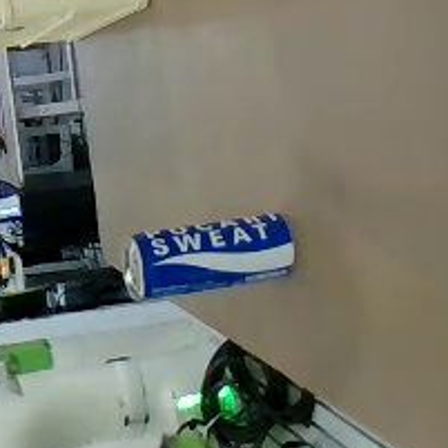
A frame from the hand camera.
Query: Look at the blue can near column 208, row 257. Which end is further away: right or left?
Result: Right
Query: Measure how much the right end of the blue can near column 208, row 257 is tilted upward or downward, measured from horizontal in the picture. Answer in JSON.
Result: {"direction": "up", "degrees": 11}
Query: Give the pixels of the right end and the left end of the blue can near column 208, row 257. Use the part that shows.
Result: column 292, row 240 and column 124, row 274
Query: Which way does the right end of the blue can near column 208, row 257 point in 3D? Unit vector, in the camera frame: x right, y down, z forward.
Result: (0.95, -0.18, 0.25)
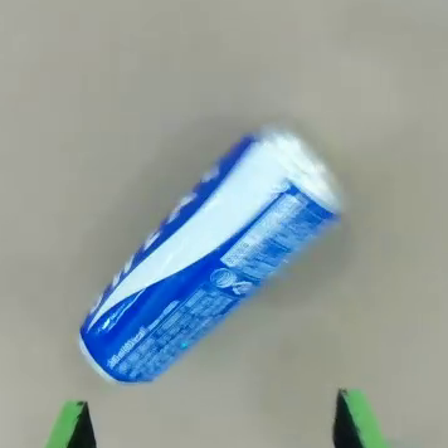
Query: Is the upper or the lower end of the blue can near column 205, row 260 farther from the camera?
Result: Lower
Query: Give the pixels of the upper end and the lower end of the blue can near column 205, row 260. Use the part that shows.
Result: column 313, row 151 and column 97, row 369
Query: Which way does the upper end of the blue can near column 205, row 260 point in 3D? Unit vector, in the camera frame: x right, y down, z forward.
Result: (0.66, -0.68, -0.33)
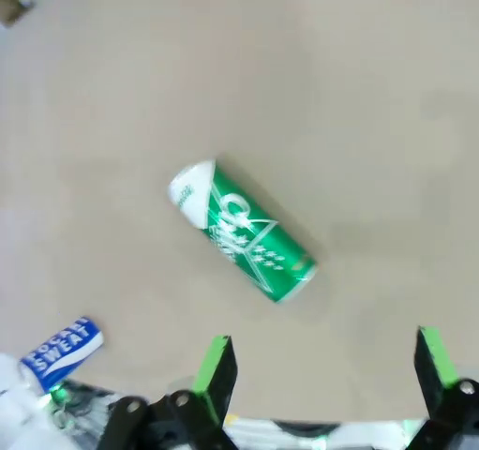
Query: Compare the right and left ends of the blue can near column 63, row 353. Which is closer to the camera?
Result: Left
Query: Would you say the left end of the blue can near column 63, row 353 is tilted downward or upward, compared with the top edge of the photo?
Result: Down
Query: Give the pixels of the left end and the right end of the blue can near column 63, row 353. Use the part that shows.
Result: column 30, row 381 and column 97, row 326
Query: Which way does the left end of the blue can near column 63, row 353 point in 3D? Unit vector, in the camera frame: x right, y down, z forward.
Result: (-0.40, 0.29, -0.87)
